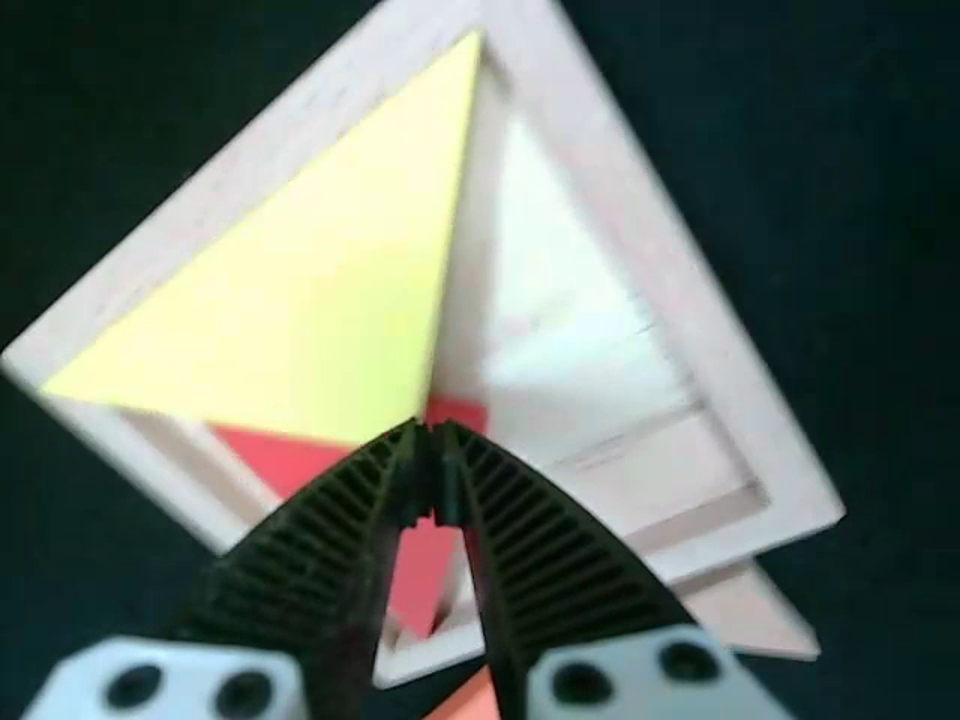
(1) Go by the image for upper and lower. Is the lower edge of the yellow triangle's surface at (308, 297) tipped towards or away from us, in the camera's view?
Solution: Away.
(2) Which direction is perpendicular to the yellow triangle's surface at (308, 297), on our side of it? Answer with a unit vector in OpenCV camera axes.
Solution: x=-0.07, y=0.51, z=-0.86
